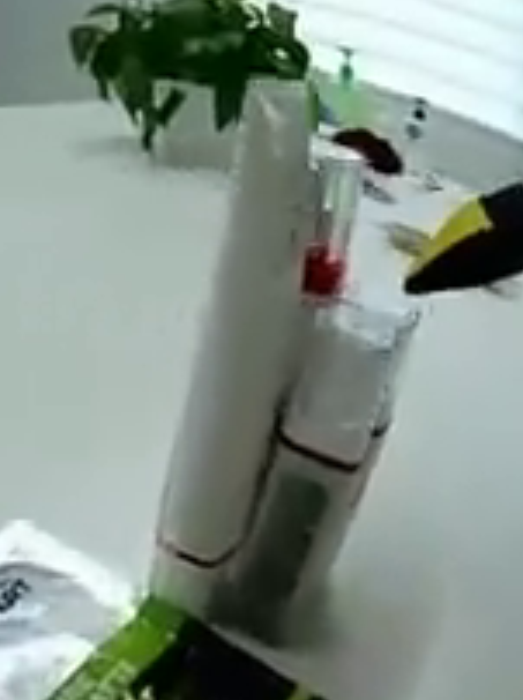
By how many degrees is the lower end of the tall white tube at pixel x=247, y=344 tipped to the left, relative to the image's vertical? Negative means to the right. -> 12
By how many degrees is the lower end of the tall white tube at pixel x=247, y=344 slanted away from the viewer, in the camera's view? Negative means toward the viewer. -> 26
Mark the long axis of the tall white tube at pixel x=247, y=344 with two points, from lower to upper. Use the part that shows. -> x=176, y=606 and x=289, y=81
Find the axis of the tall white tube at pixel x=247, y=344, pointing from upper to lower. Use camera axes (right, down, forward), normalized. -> x=-0.24, y=0.89, z=0.39
